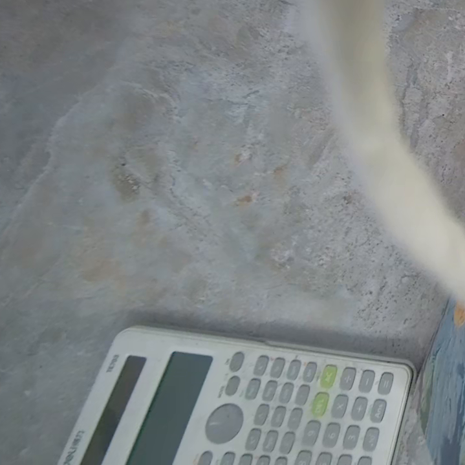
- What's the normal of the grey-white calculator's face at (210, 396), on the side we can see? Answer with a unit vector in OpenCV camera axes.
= [-0.45, -0.05, -0.89]
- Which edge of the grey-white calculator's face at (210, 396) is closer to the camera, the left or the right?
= right
